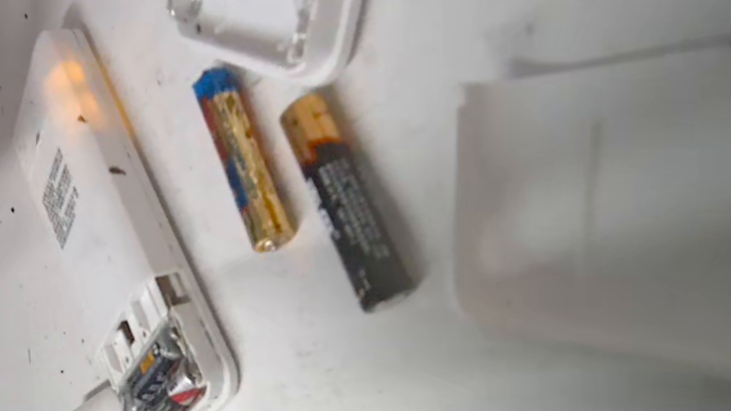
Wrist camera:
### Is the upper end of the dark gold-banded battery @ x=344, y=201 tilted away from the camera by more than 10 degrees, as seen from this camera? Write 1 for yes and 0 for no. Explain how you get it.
Ends: upper x=299, y=98; lower x=389, y=302
Axis, lower to upper (right, down, forward): (-0.42, -0.86, 0.30)
Result: 1

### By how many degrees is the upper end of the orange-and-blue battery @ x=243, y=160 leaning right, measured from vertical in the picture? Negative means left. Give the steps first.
Ends: upper x=209, y=69; lower x=276, y=248
Result: -21

